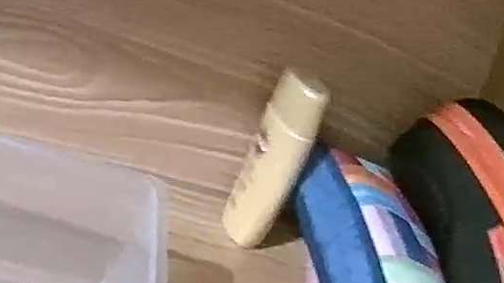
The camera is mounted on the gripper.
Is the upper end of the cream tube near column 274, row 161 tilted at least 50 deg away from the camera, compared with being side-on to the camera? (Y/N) N
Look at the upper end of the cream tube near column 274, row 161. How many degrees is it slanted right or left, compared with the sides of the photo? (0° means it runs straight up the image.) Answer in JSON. {"direction": "right", "degrees": 25}
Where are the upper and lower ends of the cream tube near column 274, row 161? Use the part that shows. column 310, row 77 and column 233, row 243
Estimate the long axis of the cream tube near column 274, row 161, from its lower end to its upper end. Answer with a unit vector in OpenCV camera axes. (0.39, -0.82, -0.43)
